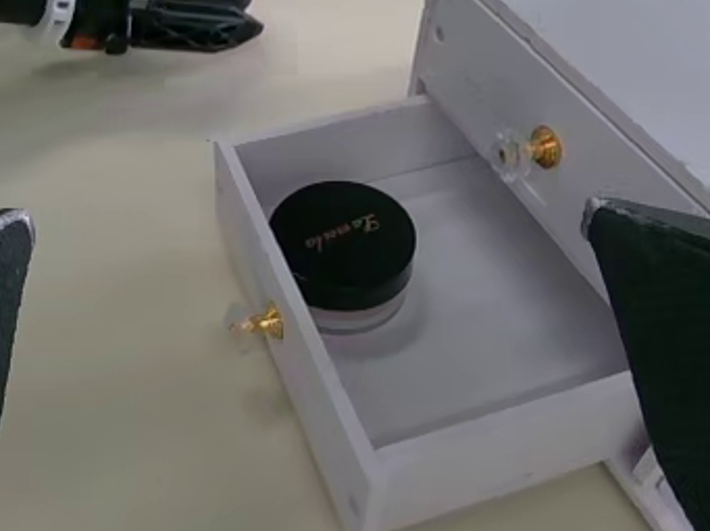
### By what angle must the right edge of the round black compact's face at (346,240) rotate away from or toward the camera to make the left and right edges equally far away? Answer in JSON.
{"turn": "toward", "degrees": 9}

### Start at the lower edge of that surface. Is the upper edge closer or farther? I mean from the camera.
farther

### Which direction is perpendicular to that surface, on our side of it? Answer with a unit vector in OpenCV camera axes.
(0.13, -0.59, -0.80)

